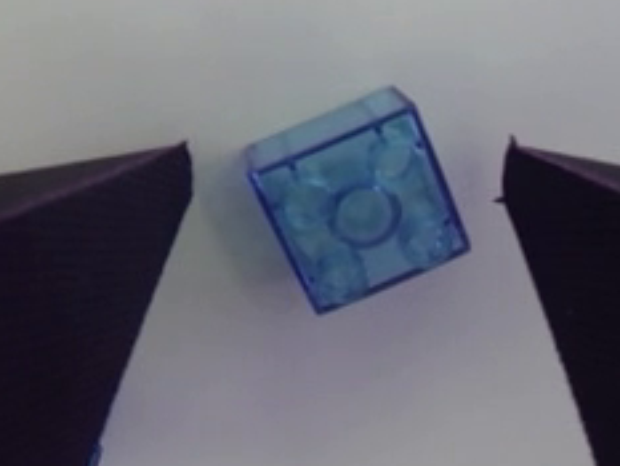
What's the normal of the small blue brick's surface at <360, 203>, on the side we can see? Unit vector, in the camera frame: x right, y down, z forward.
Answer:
x=0.04, y=0.30, z=-0.95
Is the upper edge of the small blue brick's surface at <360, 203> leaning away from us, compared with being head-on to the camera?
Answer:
no
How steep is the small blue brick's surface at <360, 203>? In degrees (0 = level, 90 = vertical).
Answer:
6 deg
